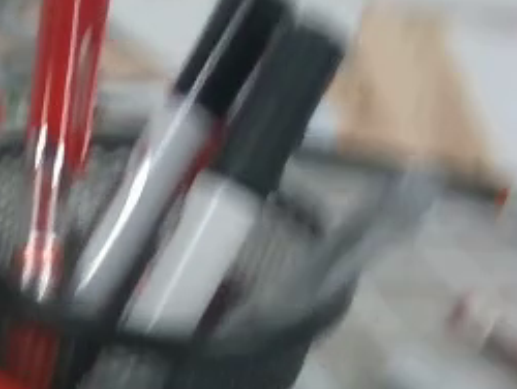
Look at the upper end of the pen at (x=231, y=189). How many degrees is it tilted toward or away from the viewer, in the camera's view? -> 7° away
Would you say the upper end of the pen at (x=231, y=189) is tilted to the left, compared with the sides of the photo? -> nope
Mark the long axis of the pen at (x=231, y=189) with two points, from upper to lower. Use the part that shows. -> (x=318, y=27) and (x=151, y=338)
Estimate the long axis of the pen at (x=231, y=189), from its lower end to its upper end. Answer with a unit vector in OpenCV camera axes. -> [0.45, -0.89, 0.13]
